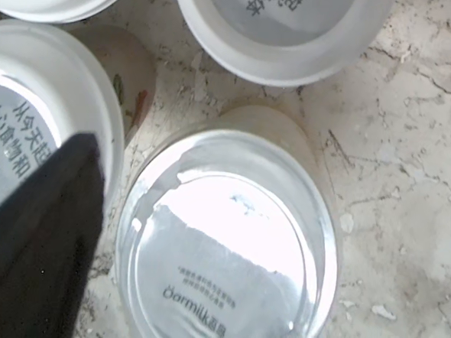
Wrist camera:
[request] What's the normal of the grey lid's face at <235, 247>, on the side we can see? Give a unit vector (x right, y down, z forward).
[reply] (-0.19, 0.39, -0.90)
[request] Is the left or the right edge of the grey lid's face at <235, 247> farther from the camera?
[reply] left
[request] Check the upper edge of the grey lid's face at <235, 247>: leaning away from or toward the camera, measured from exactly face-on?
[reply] toward
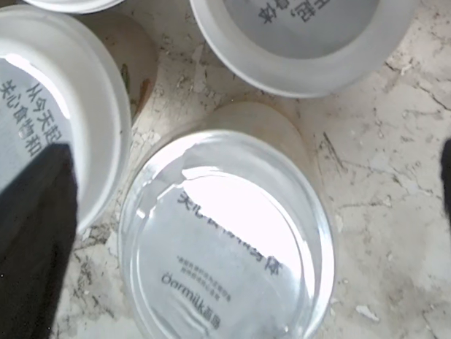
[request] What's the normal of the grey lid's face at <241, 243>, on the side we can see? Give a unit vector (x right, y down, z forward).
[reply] (-0.19, 0.43, -0.88)
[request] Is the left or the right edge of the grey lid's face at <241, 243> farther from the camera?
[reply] left
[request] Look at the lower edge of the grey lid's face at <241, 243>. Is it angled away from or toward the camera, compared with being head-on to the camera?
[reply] away
